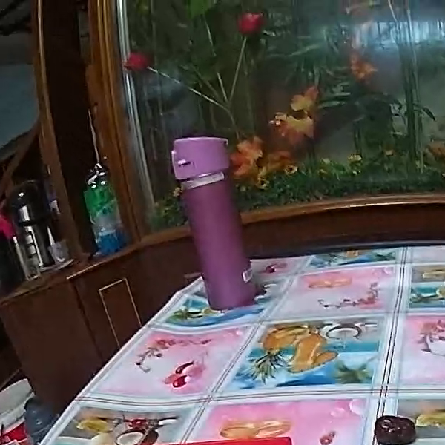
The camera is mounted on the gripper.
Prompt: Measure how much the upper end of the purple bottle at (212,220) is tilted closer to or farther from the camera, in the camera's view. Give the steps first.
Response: Ends: upper (195,134); lower (234,308)
Axis, lower to upper (right, down, forward): [-0.24, -0.96, -0.15]
Result: 8 degrees closer.

